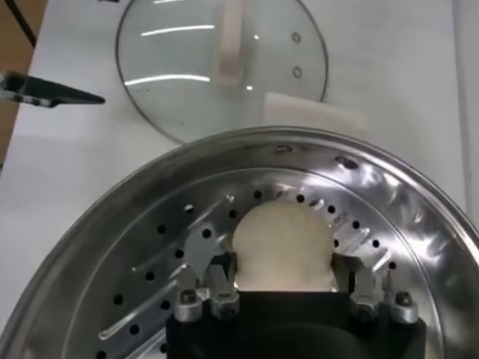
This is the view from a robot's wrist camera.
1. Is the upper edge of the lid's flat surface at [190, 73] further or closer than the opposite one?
further
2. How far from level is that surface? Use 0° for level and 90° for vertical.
1°
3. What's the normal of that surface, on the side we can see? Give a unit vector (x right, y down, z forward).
[0.07, -0.24, -0.97]
